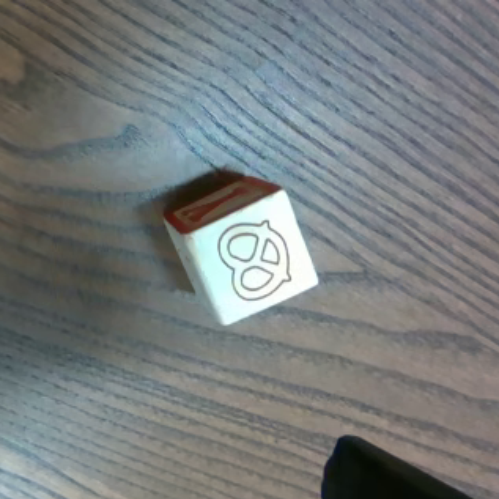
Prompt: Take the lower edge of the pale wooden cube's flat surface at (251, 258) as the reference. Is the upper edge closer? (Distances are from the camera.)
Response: yes

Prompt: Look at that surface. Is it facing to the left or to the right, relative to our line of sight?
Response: to the right

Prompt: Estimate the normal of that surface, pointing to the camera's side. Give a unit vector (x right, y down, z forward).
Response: x=0.33, y=0.23, z=-0.91

